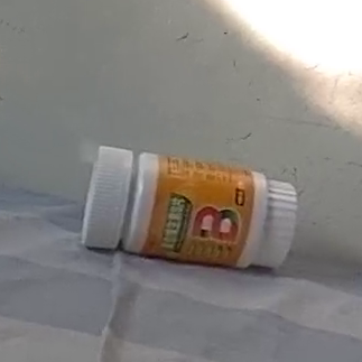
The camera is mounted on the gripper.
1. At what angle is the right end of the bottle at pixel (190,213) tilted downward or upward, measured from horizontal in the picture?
down by 9 degrees
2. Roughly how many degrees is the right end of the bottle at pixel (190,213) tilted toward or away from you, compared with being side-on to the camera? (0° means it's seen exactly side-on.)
away by 9 degrees
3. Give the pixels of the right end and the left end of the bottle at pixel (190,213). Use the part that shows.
(294,230) and (86,198)
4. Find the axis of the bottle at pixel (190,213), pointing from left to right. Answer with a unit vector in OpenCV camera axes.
(0.97, 0.18, 0.14)
